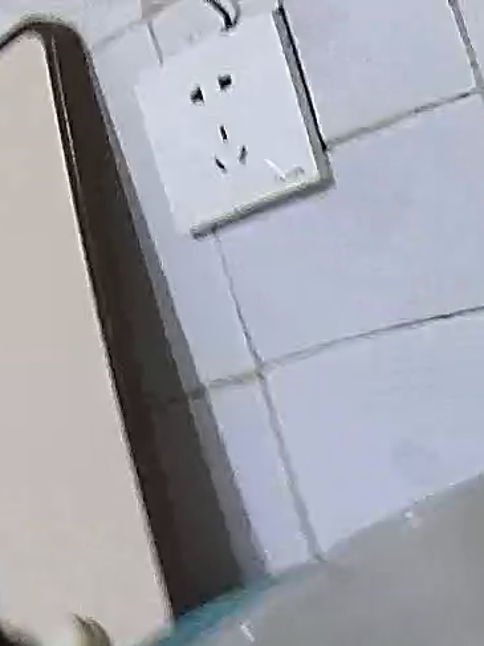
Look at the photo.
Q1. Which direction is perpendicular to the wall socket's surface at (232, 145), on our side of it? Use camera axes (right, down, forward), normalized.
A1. (-0.61, 0.17, -0.77)

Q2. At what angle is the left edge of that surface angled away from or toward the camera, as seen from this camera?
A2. Away by 39°

